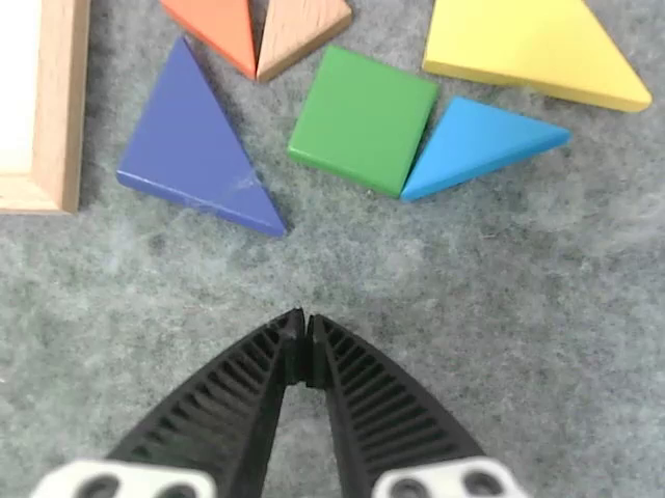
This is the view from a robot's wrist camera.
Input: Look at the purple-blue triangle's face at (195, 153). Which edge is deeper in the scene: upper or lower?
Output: upper
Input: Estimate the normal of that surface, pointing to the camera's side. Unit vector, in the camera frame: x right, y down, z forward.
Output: x=0.07, y=-0.14, z=-0.99
